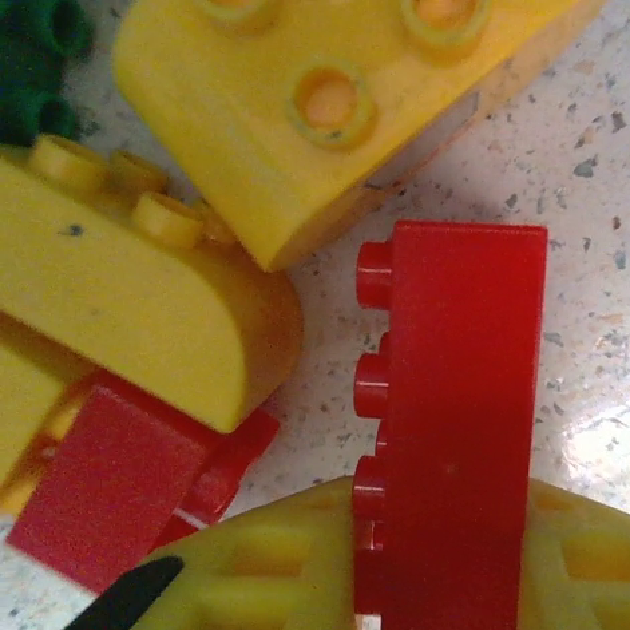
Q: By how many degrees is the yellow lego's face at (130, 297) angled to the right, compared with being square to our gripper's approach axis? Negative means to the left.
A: 0
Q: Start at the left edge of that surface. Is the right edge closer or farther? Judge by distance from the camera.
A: closer
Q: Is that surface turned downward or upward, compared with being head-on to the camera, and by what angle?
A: down by 9°
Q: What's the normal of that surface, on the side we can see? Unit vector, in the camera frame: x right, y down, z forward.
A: [-0.22, 0.17, -0.96]
